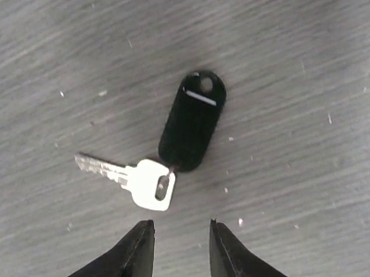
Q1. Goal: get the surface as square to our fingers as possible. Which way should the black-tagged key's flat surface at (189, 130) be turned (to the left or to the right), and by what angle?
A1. Turn it 13° right

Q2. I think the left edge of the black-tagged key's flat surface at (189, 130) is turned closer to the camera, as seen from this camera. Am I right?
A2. No

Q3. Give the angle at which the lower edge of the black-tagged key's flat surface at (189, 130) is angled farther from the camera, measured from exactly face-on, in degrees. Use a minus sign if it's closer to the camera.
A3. 9

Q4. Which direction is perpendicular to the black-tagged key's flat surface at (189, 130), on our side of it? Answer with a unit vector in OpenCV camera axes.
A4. x=-0.19, y=0.18, z=-0.96

